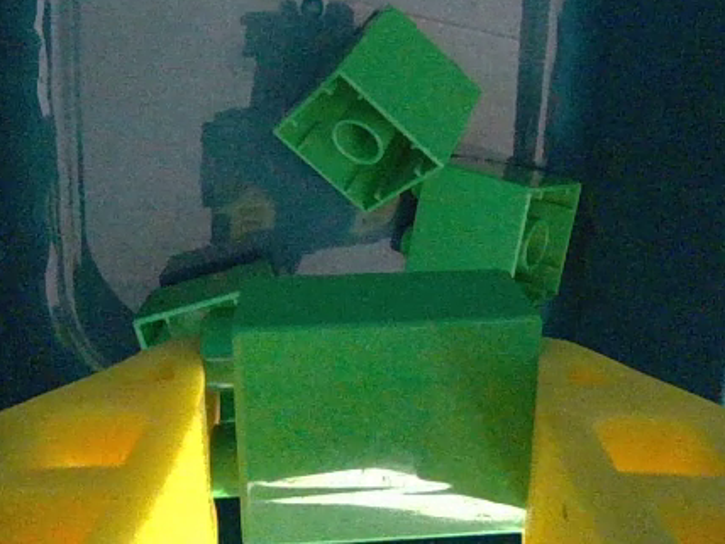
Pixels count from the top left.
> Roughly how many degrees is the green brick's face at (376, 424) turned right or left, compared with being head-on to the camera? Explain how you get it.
Normal (right, down, forward): x=0.04, y=0.32, z=-0.95
Result: 4° right
